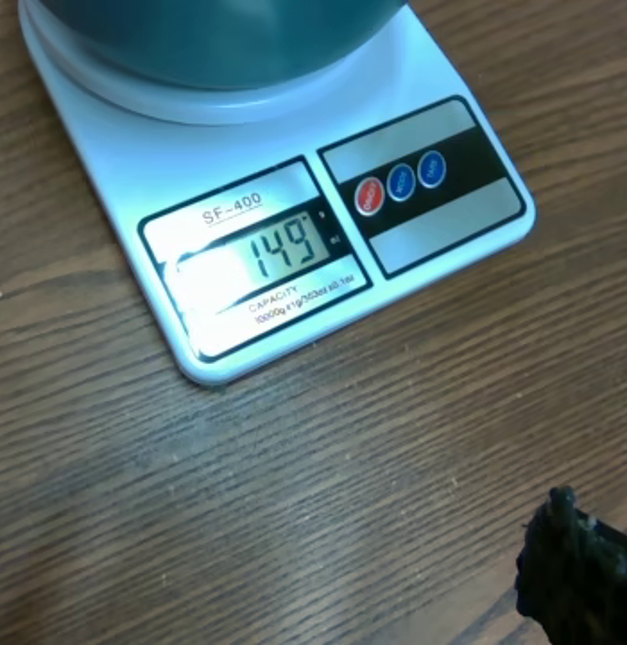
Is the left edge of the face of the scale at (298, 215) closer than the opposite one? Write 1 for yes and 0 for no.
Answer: 1
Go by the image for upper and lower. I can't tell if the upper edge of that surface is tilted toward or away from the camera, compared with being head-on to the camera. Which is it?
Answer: Away from the camera
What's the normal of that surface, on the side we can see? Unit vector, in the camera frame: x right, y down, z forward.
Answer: [0.22, -0.23, -0.95]
